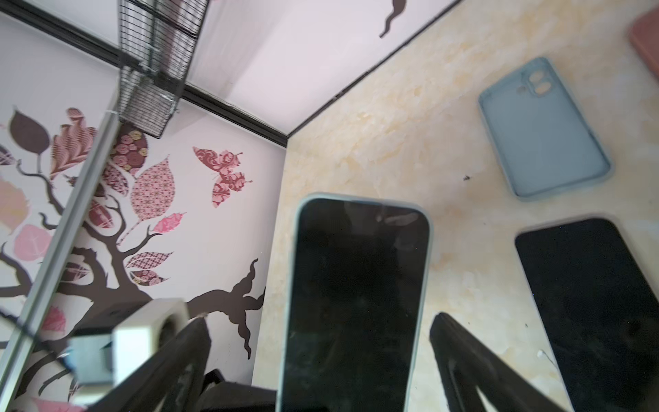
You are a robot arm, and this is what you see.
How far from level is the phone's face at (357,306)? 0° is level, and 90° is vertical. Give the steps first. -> Normal (right, down, forward): x=0.00, y=0.15, z=-0.99
Up: x=-0.76, y=-0.25, z=-0.60
Result: 57 degrees
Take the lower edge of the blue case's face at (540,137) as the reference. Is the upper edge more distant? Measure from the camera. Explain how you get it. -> Normal (right, down, forward): x=-0.76, y=-0.25, z=-0.60
Result: Yes
